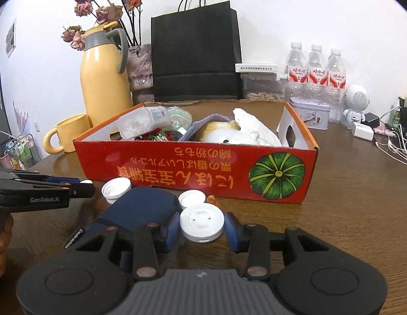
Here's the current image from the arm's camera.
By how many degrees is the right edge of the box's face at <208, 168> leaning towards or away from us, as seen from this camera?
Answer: 16 degrees towards
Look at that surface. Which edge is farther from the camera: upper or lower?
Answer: Lower
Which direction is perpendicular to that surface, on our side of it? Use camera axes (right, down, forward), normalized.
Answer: (-0.25, 0.50, -0.83)
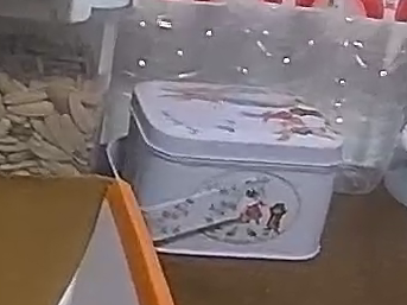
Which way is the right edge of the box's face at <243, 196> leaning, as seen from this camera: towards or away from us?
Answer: Away
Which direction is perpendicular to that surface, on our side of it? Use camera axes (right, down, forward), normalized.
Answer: (0.26, 0.36, -0.89)
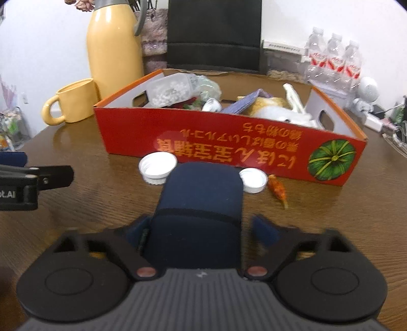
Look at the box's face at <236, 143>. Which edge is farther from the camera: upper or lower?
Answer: Lower
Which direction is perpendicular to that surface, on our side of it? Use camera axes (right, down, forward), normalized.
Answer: (-0.20, 0.65, -0.73)
